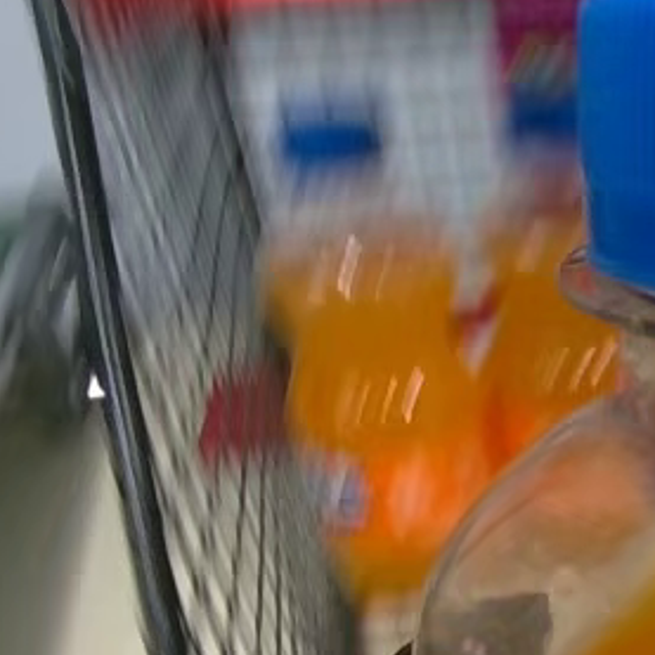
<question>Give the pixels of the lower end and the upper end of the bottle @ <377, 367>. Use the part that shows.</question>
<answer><401, 595> and <351, 119></answer>
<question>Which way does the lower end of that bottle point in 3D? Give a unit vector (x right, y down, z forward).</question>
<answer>[0.08, 0.98, 0.16]</answer>
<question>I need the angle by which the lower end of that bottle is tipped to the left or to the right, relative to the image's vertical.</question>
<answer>to the right by 6°</answer>
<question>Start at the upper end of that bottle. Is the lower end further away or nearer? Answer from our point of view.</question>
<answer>further away</answer>
